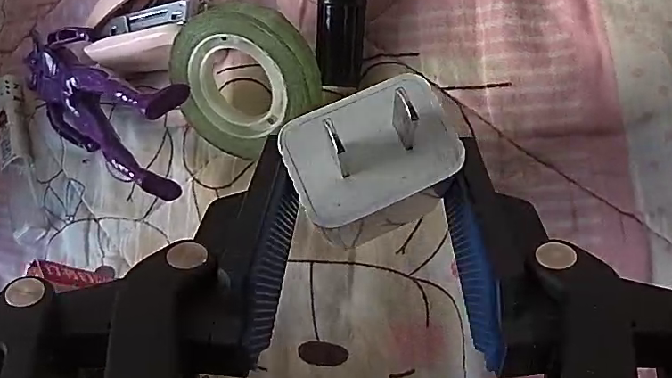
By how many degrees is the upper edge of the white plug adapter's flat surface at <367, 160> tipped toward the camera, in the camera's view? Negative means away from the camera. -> -13
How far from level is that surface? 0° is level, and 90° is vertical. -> 16 degrees
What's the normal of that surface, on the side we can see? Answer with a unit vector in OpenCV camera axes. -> [-0.12, -0.17, -0.98]
